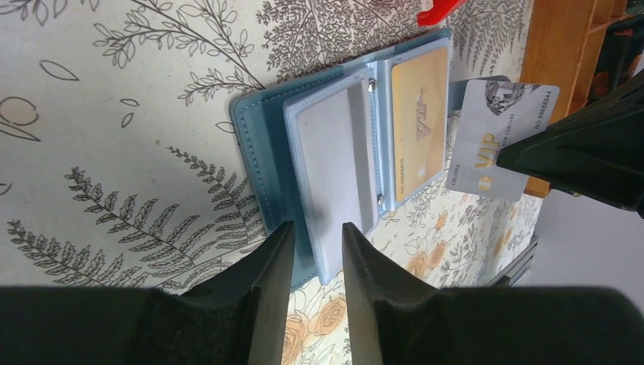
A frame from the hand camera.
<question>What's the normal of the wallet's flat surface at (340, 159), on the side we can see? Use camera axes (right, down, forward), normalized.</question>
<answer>(0.75, 0.21, -0.63)</answer>
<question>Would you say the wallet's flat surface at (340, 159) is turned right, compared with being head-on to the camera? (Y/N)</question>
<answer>Y</answer>
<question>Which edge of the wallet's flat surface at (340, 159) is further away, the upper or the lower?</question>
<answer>lower</answer>
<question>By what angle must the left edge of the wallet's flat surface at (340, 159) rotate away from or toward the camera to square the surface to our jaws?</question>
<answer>turn it 49 deg away from the camera</answer>
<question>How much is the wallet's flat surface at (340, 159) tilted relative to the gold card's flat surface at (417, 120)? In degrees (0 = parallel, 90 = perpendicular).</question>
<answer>7 deg</answer>
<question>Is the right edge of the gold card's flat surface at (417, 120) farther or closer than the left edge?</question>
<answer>farther</answer>
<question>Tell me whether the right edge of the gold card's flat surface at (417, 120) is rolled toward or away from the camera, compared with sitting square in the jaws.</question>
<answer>away</answer>
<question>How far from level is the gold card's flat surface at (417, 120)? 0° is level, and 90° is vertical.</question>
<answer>2 deg</answer>
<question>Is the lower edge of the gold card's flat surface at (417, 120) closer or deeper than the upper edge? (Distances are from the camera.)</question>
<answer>deeper</answer>
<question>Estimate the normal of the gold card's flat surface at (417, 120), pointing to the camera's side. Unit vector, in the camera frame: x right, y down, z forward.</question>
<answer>(0.67, 0.28, -0.69)</answer>
